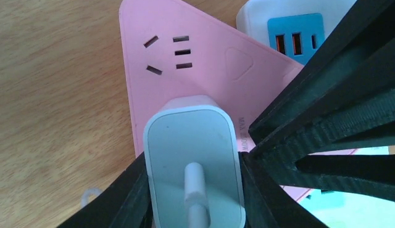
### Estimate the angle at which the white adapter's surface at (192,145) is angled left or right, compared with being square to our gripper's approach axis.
3 deg right

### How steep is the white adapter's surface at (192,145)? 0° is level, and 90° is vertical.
16 deg

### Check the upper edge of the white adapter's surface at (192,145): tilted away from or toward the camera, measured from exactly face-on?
toward

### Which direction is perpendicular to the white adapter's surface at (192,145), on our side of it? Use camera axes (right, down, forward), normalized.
[0.04, 0.14, -0.99]

